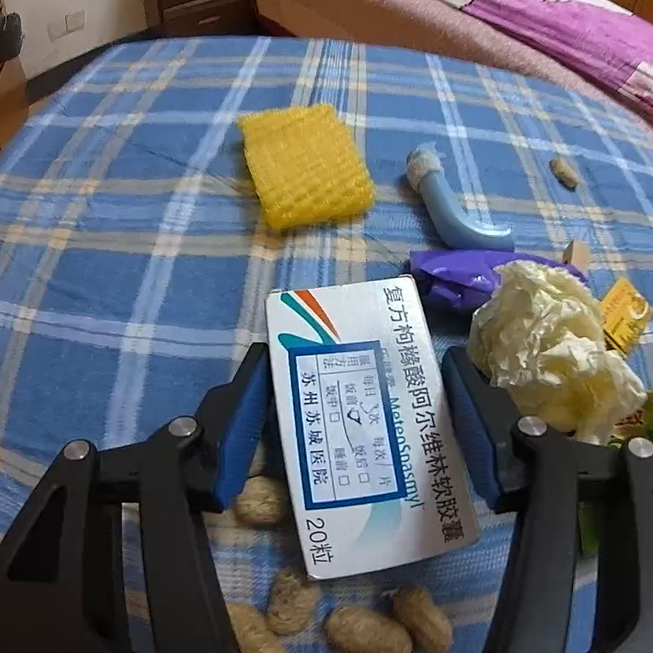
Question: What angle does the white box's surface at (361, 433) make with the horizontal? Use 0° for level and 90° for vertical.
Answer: 3 deg.

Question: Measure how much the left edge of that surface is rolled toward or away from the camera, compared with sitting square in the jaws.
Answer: 5 deg toward.

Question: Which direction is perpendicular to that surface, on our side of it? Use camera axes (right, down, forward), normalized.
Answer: (0.02, -0.41, -0.91)

